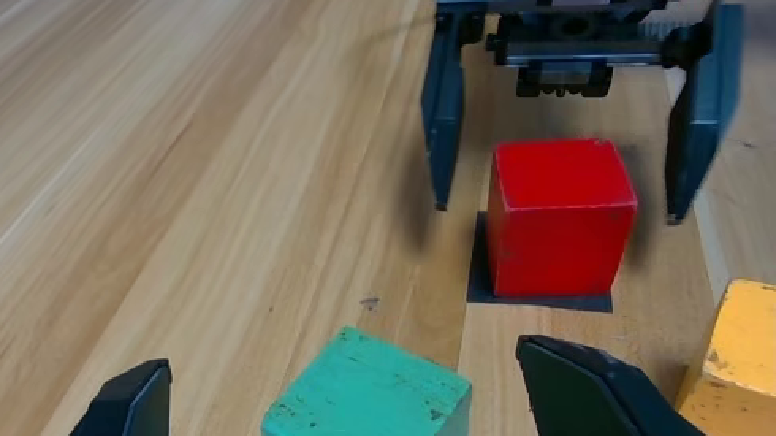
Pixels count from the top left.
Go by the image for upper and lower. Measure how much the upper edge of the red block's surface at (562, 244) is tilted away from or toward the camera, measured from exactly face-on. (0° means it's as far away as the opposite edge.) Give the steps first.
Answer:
Normal (right, down, forward): x=-0.01, y=0.63, z=-0.78
Result: Toward the camera by 43 degrees
